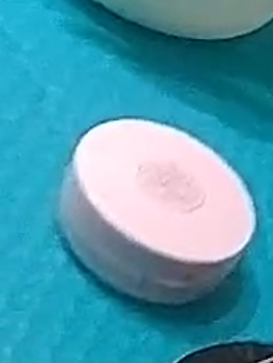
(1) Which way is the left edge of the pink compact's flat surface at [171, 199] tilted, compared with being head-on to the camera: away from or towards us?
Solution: towards us
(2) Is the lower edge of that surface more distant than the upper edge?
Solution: no
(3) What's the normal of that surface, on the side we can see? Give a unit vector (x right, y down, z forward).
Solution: (0.36, -0.68, -0.64)
